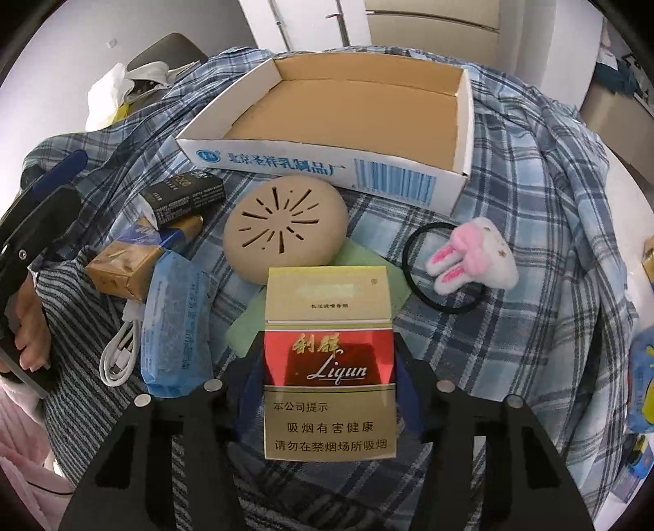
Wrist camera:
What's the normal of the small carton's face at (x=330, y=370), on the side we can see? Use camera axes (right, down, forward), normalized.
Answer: x=-0.05, y=-0.38, z=-0.93
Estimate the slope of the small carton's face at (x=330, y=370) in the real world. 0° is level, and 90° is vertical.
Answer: 8 degrees
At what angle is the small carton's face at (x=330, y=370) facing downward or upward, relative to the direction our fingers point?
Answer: 35 degrees up
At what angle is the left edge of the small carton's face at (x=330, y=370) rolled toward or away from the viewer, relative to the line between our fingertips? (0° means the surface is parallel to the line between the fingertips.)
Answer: 3 degrees away
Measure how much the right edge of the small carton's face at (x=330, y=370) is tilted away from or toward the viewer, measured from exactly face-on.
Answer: 2 degrees toward
